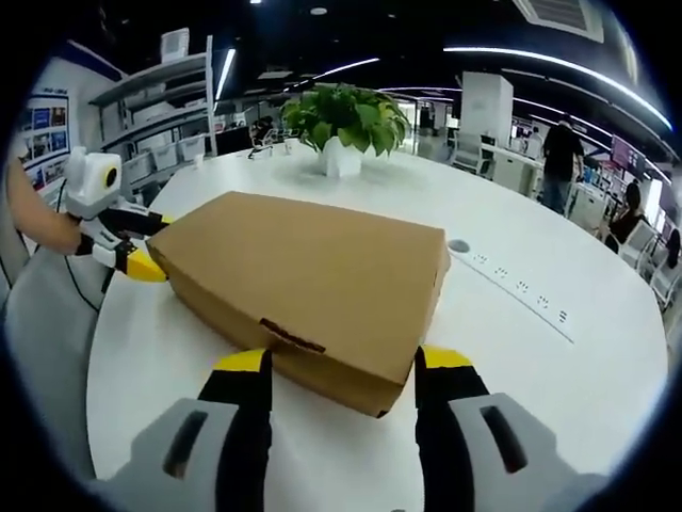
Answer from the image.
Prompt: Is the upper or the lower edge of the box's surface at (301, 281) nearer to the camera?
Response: the lower edge

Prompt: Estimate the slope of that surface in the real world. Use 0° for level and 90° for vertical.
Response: 2°

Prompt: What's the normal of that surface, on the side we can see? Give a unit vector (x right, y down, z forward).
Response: [-0.04, -0.80, -0.60]

